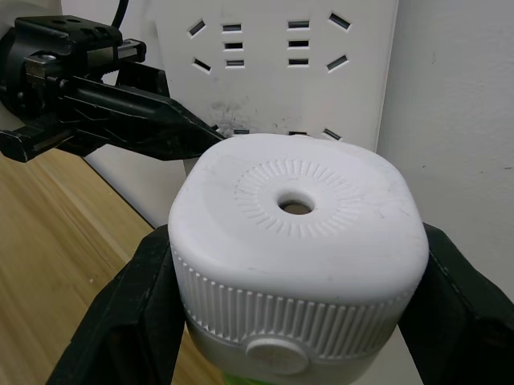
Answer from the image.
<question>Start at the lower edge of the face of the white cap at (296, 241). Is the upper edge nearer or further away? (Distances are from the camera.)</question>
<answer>further away</answer>
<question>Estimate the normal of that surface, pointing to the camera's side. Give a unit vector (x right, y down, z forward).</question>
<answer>[0.06, -0.77, -0.64]</answer>
